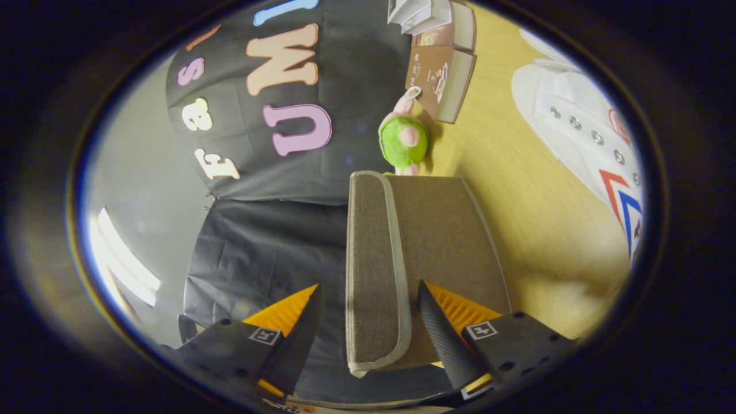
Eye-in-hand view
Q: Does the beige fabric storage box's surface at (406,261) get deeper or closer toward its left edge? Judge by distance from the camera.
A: Closer.
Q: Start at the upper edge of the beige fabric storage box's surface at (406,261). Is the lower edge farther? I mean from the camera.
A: No.
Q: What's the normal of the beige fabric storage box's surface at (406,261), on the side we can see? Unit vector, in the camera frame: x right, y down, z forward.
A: (0.12, -0.64, -0.76)
